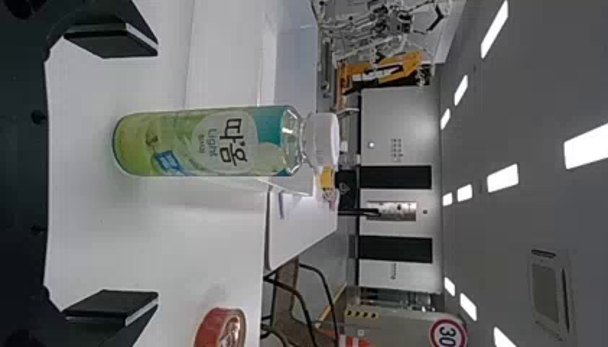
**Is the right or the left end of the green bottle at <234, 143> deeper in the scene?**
Left

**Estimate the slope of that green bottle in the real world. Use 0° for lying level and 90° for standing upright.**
86 deg

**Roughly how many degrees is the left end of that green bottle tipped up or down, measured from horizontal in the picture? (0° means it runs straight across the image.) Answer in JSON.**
{"direction": "down", "degrees": 3}

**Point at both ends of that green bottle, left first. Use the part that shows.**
<113, 150> and <338, 137>

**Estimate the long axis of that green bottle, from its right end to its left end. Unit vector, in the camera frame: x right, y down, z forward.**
x=-0.98, y=0.04, z=0.19

